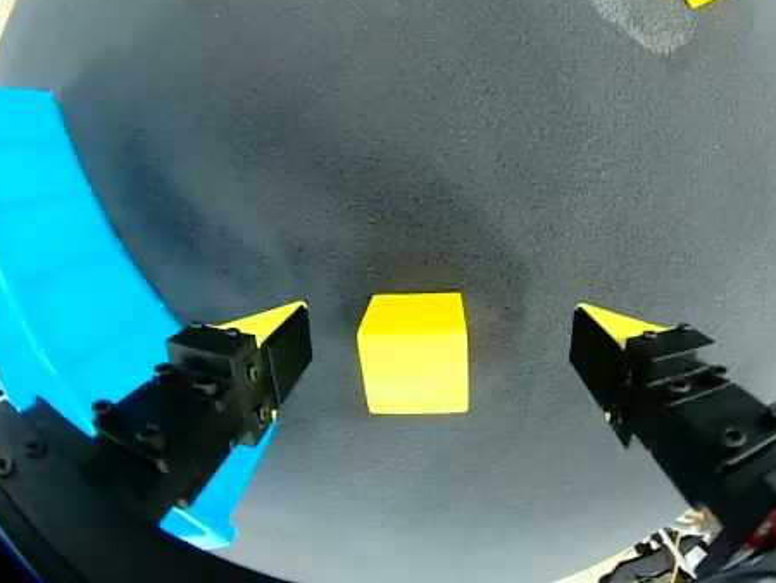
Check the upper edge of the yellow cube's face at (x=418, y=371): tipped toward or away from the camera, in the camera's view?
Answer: toward the camera
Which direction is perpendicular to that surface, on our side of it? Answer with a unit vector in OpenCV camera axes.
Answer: [-0.07, 0.35, -0.93]
